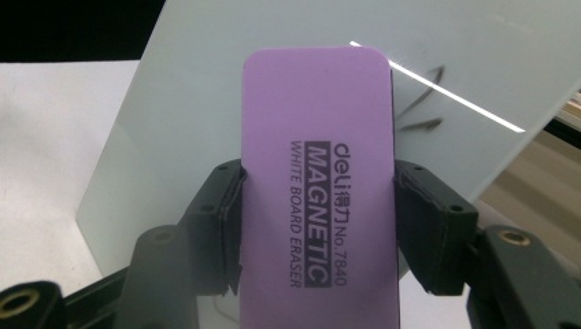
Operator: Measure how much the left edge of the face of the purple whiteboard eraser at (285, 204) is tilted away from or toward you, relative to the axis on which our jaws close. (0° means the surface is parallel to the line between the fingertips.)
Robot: 5° away from me.
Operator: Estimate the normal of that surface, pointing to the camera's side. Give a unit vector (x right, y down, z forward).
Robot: x=-0.08, y=-0.17, z=-0.98
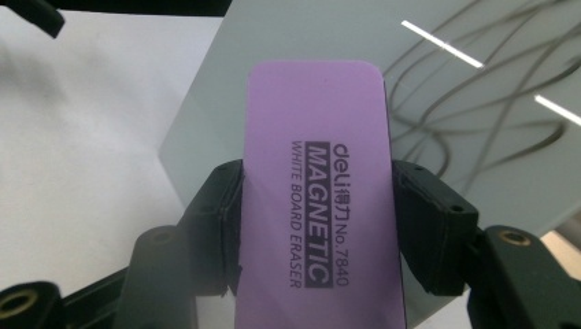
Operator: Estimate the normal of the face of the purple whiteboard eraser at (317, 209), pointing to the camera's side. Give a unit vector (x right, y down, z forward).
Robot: x=-0.02, y=-0.27, z=-0.96
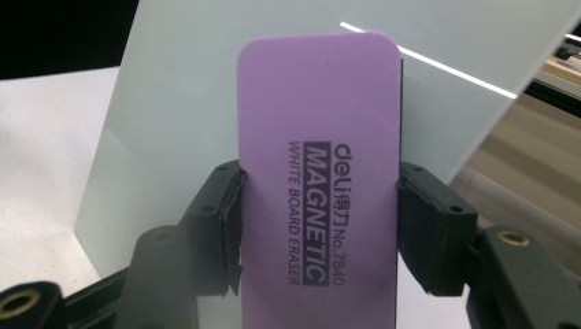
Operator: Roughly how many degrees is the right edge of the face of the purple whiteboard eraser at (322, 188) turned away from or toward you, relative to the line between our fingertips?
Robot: 8° toward me.
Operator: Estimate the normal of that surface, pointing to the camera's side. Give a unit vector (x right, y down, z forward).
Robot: x=-0.14, y=0.06, z=-0.99
